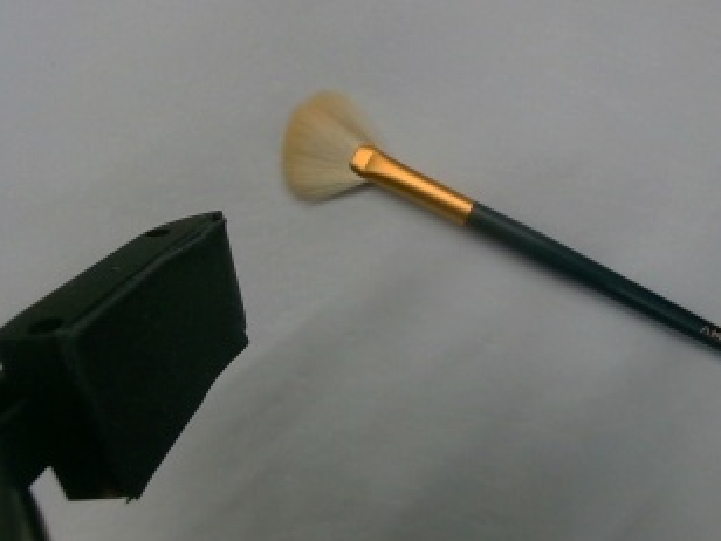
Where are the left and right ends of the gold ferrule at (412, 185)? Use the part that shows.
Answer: (353, 155) and (468, 215)
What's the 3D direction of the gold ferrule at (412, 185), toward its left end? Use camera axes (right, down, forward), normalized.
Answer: x=-0.87, y=-0.46, z=0.19
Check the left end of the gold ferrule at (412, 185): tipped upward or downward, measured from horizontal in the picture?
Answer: upward
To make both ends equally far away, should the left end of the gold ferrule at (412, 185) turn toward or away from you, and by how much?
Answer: turn it 10° toward me
